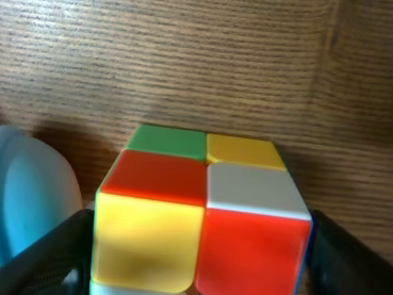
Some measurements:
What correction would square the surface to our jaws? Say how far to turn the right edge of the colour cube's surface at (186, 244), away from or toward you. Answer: 0 degrees
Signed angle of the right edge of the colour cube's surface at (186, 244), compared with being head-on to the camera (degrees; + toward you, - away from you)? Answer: 3
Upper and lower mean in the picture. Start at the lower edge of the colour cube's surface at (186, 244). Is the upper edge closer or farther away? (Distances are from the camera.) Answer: Closer
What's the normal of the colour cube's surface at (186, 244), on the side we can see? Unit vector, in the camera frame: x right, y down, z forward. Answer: [-0.02, 0.33, -0.94]
